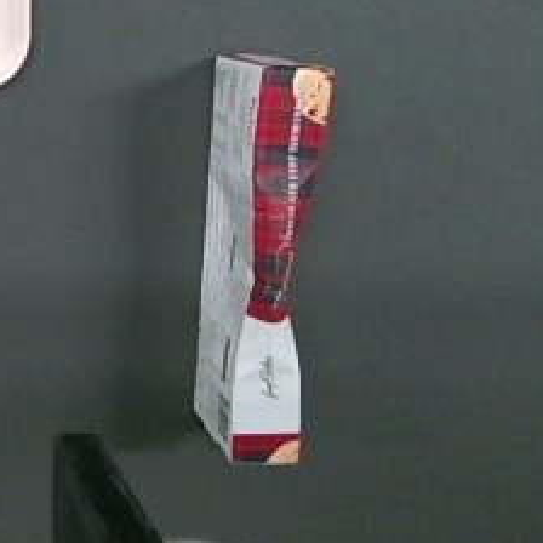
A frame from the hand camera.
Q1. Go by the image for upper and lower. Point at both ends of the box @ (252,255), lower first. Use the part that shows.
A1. (232,460) and (271,55)

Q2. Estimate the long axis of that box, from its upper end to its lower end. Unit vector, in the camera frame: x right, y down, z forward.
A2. [-0.11, 0.96, 0.26]

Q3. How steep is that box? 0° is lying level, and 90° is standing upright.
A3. 2 degrees

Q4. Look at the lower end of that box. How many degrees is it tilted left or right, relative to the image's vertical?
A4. 5 degrees left

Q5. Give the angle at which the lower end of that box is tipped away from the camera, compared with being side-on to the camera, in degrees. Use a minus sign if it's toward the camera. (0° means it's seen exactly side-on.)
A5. 15

